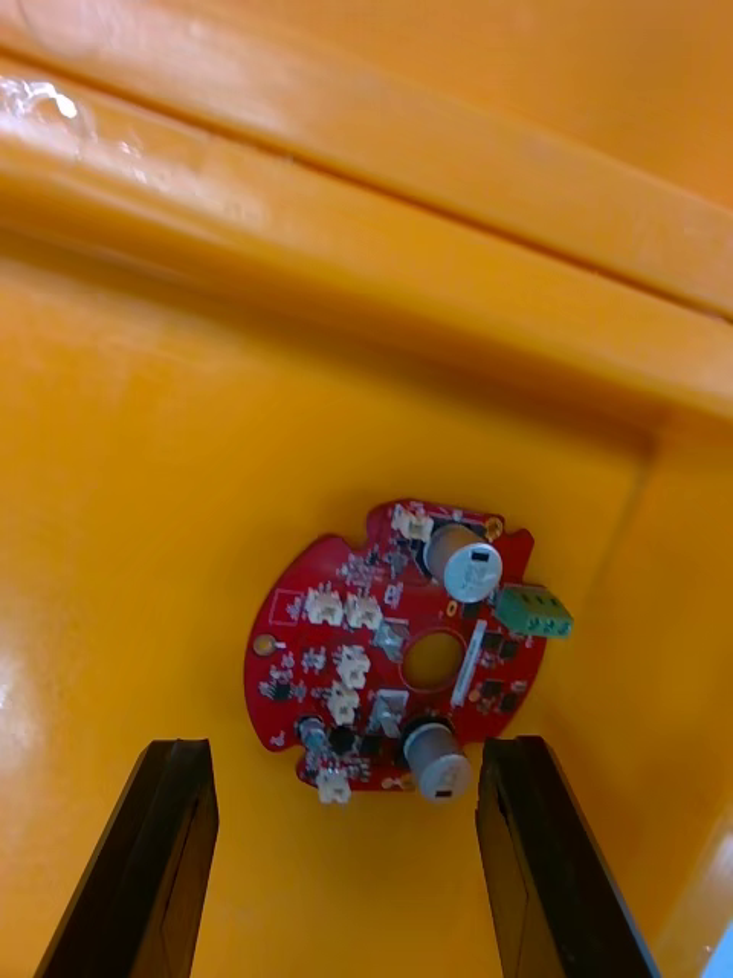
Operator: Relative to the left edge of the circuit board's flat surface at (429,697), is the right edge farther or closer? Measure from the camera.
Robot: farther
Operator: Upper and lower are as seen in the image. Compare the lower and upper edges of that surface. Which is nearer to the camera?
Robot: upper
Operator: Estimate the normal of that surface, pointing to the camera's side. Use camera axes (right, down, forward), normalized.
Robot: [0.30, 0.30, -0.91]
